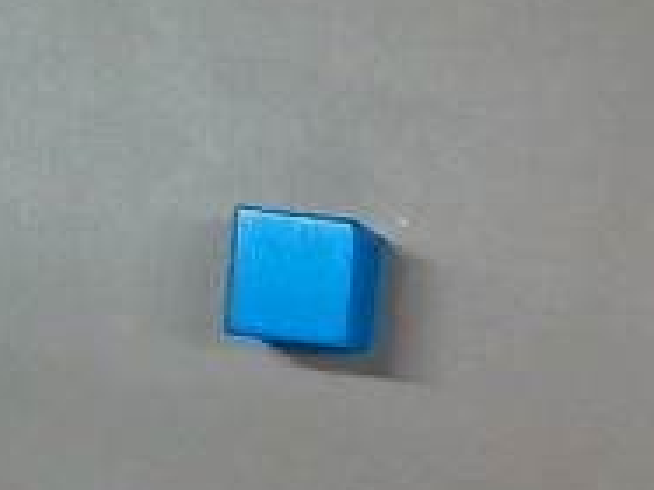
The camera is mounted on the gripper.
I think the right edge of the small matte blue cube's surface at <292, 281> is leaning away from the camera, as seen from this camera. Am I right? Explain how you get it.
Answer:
Normal (right, down, forward): (-0.20, -0.12, -0.97)
Result: No
